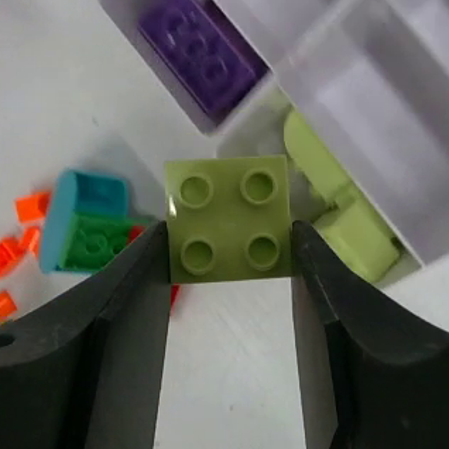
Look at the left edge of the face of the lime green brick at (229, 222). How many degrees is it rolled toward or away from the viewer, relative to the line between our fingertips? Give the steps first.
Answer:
Normal (right, down, forward): x=-0.01, y=-0.03, z=-1.00
Line between the fingertips: x=1.00, y=-0.01, z=-0.06
Result: toward the viewer by 3 degrees
